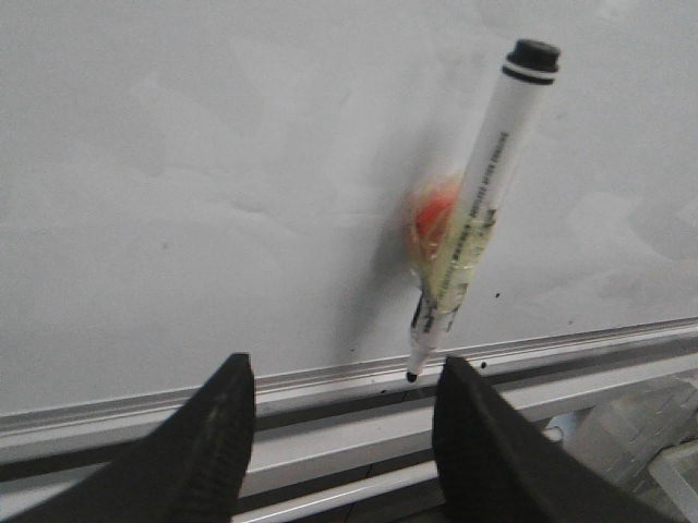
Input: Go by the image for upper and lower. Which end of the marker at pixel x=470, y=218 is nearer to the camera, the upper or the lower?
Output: the upper end
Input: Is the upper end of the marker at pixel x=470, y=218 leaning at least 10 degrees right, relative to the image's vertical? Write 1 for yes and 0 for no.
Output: 1
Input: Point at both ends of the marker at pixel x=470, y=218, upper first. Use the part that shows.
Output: x=536, y=41 and x=411, y=382
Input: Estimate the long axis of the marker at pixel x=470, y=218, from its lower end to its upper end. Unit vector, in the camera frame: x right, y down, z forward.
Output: x=0.21, y=-0.83, z=-0.51
